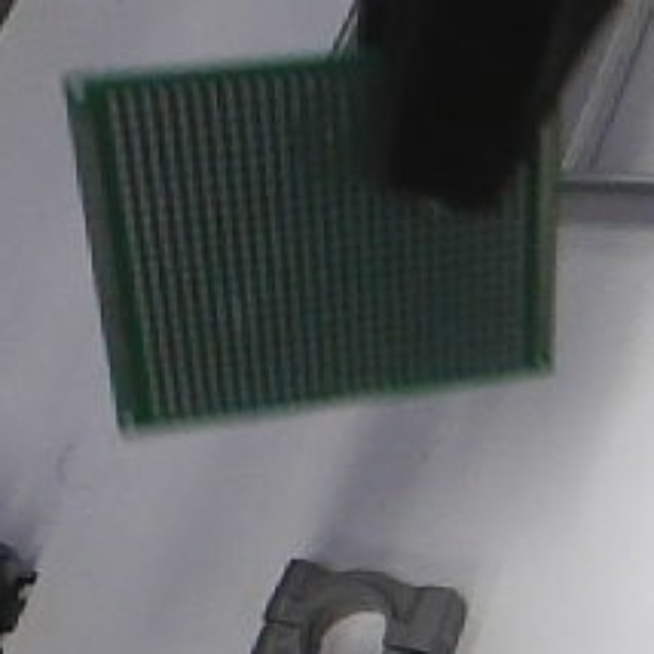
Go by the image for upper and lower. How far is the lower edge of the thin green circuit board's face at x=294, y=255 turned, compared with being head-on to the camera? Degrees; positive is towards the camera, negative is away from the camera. -20
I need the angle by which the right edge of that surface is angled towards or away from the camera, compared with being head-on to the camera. away by 5°
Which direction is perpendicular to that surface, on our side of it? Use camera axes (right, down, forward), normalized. x=0.10, y=0.38, z=-0.92
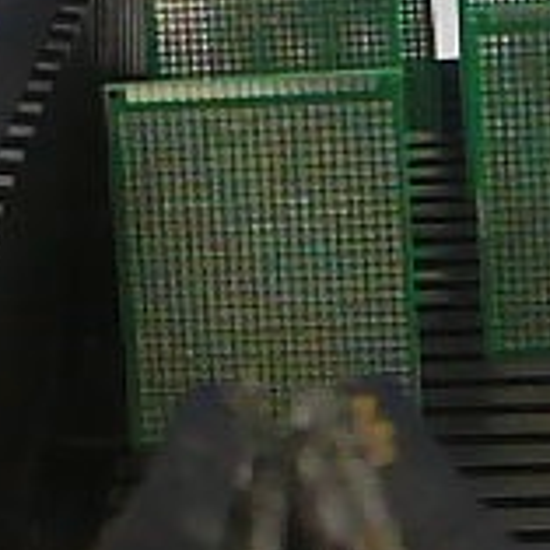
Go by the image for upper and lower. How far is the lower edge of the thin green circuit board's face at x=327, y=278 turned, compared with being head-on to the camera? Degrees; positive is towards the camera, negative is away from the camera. -20
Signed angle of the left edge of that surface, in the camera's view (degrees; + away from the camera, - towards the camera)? 1
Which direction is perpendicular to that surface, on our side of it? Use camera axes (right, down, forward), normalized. x=-0.04, y=0.33, z=-0.94
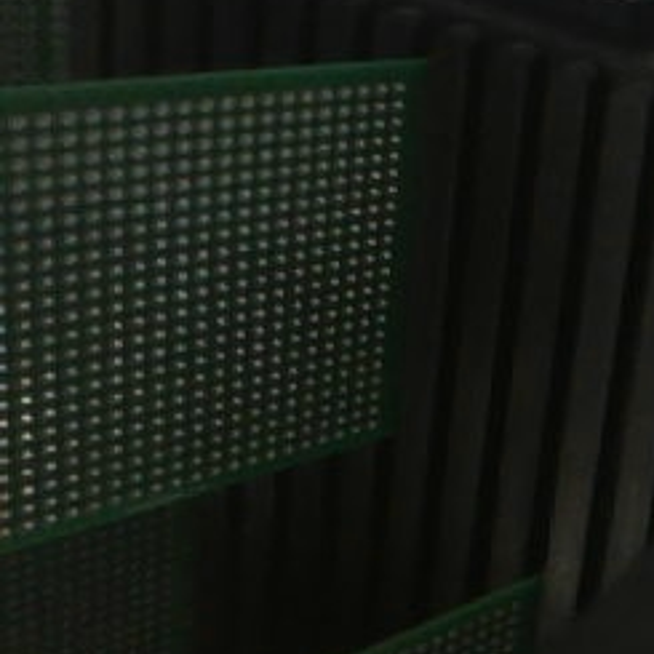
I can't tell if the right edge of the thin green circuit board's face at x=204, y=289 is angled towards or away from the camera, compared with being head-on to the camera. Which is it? away
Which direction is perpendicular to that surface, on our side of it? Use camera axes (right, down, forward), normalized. x=0.47, y=0.39, z=-0.79
